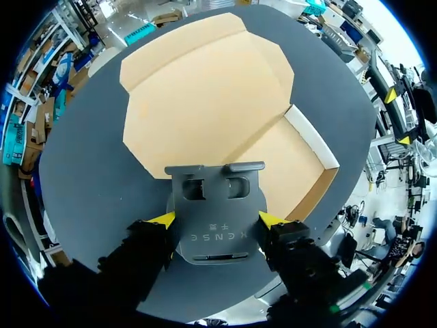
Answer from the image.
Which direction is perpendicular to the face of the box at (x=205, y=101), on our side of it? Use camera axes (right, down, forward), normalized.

x=0.35, y=0.25, z=-0.90

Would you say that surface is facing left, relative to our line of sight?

nope

